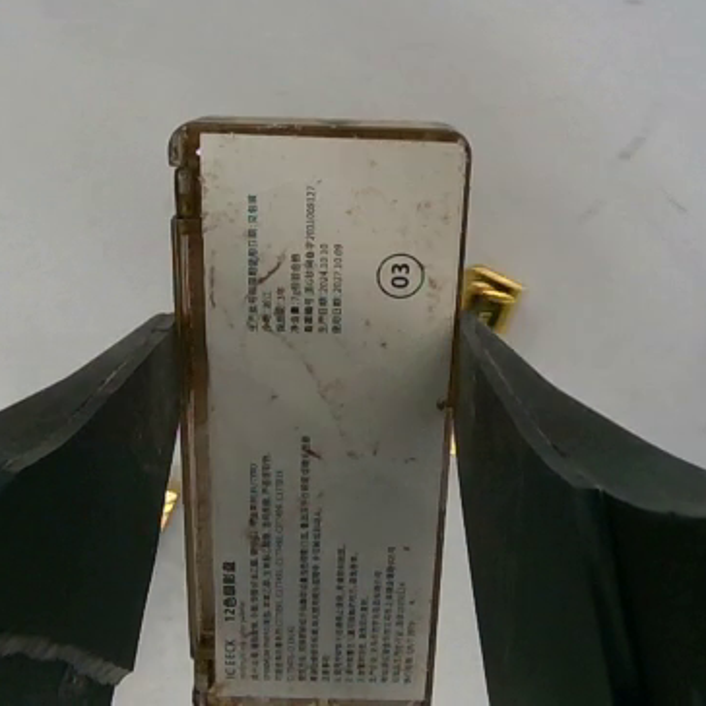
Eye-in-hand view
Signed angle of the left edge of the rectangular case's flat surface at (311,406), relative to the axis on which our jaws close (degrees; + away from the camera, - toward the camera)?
-2
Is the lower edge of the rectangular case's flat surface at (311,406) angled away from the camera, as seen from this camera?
yes
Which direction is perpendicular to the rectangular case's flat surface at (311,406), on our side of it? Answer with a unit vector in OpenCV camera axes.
(0.03, 0.36, -0.93)
